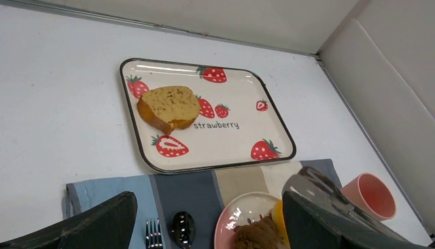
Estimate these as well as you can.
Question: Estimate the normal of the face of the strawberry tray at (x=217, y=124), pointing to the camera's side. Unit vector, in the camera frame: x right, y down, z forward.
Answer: (0.41, -0.60, -0.69)

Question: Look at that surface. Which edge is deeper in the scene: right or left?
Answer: The right edge

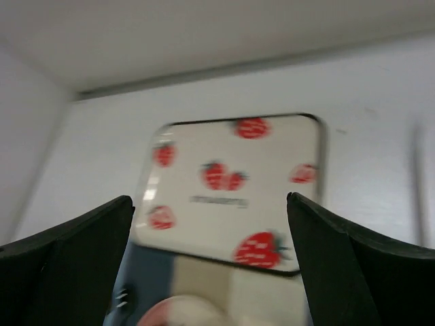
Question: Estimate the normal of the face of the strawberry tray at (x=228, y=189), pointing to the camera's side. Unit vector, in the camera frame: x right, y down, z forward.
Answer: (-0.44, -0.38, -0.82)

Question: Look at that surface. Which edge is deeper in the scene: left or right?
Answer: The left edge

